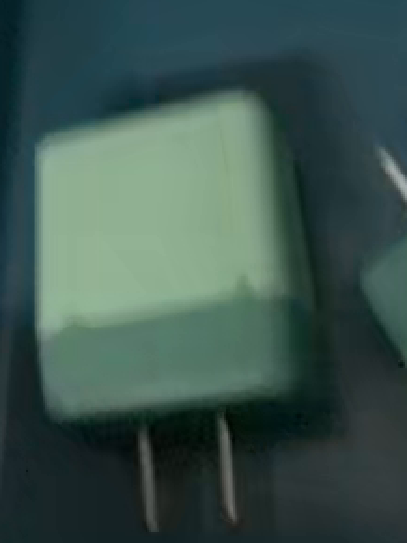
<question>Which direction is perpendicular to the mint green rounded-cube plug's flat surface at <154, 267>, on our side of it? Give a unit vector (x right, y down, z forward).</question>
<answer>x=-0.29, y=-0.28, z=-0.92</answer>
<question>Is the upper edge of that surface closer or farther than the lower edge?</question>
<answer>Farther</answer>
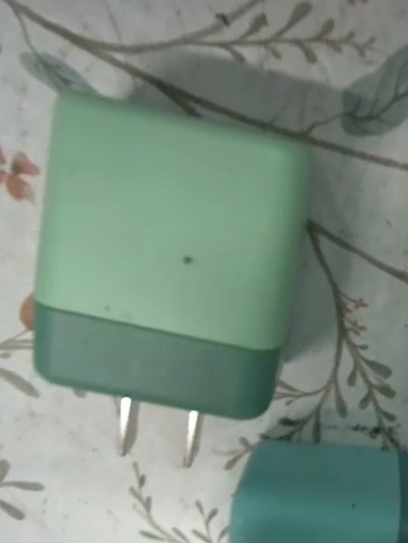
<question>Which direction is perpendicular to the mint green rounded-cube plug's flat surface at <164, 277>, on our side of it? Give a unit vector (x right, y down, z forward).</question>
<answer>x=-0.26, y=0.21, z=-0.94</answer>
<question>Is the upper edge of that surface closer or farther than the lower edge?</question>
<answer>Closer</answer>
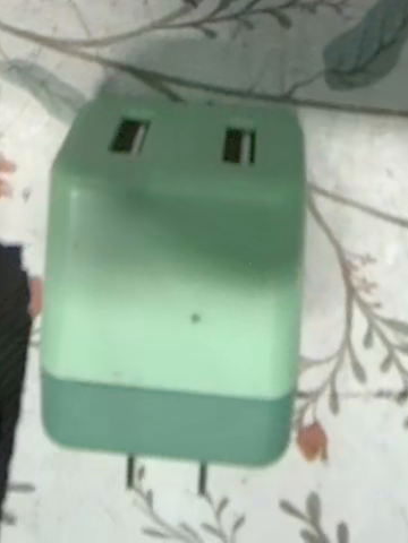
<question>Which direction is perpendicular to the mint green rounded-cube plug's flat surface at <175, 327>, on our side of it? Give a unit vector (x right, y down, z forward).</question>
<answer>x=-0.10, y=0.59, z=-0.80</answer>
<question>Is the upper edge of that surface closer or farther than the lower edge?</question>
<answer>Closer</answer>
